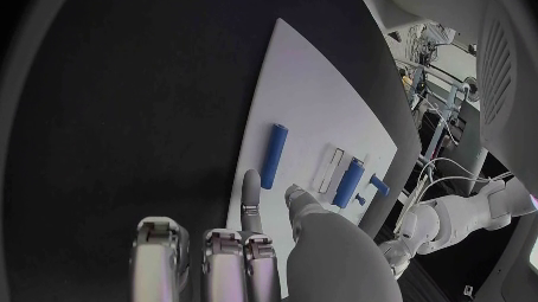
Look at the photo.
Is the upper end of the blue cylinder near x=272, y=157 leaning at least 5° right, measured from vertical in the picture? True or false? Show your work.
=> Ends: upper x=281, y=125; lower x=263, y=188
Result: true
